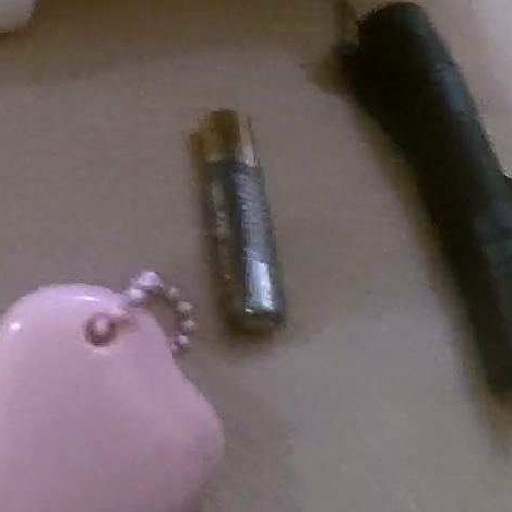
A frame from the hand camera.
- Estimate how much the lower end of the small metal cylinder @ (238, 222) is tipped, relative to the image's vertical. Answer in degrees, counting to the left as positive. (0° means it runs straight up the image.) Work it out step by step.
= Ends: lower (254, 334); upper (216, 110)
Result: -9
